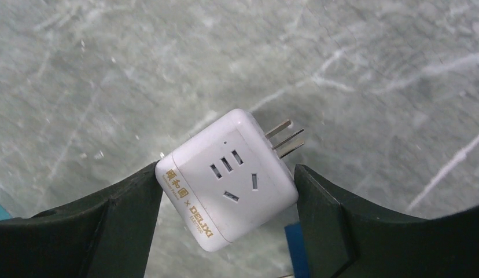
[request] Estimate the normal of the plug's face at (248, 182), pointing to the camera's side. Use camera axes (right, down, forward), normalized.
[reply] (-0.10, 0.07, -0.99)
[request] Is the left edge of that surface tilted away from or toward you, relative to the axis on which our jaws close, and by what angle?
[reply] away by 5°
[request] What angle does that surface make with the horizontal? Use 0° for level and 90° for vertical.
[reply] 1°
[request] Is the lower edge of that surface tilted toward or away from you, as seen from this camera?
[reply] away
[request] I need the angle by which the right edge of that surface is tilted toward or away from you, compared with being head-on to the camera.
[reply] toward by 4°
